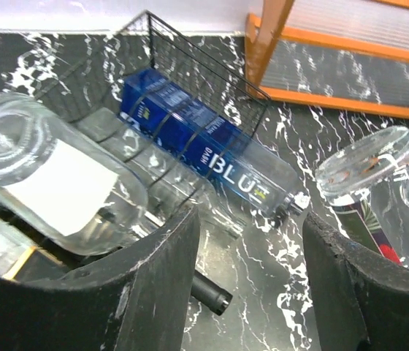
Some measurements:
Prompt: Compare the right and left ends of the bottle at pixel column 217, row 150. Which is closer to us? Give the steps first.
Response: Ends: right column 304, row 210; left column 121, row 84
Axis, left to right (right, down, forward): [0.81, 0.56, -0.15]
Result: the right end

